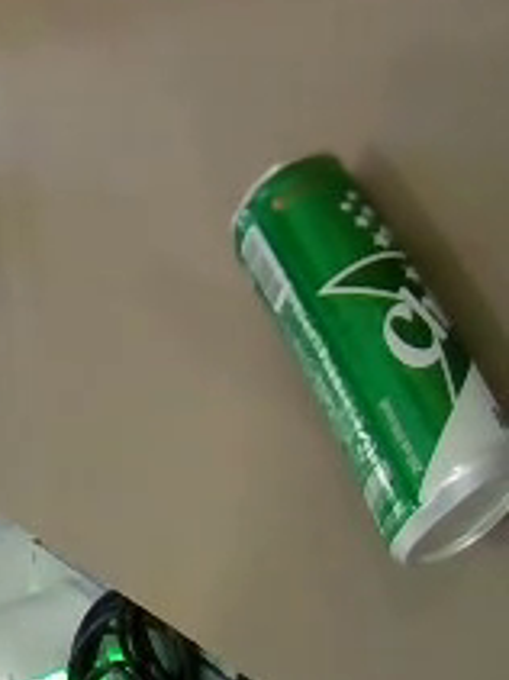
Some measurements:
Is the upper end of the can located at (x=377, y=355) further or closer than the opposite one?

Further.

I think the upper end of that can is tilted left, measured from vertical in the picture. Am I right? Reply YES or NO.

YES

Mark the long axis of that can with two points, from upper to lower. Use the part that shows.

(x=272, y=172) and (x=466, y=546)

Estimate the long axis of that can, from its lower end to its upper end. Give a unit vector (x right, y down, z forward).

(-0.41, -0.77, 0.50)

